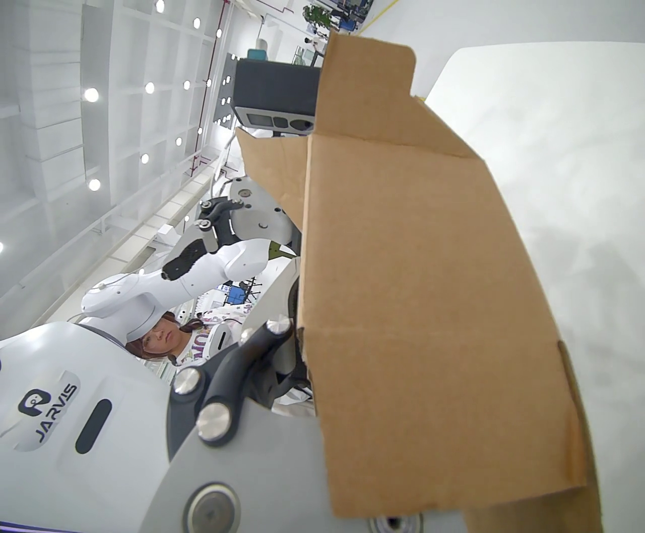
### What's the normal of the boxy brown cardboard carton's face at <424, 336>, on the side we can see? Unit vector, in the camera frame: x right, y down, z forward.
[0.08, -0.37, -0.93]

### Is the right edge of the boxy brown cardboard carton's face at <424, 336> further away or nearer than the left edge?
further away

